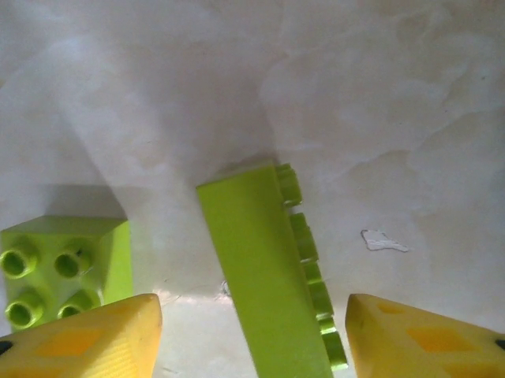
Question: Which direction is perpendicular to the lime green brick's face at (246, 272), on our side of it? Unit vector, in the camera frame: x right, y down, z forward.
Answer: (-0.05, 0.15, -0.99)

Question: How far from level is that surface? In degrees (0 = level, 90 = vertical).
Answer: 1 degree.

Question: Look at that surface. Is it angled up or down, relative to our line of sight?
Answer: Down.

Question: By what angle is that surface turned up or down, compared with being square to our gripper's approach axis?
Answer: Up by 16 degrees.

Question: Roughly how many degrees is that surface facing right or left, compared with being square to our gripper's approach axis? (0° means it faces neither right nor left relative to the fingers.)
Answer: Left by 3 degrees.

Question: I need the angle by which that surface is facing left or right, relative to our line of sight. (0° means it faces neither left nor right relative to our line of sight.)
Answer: Left by 4 degrees.

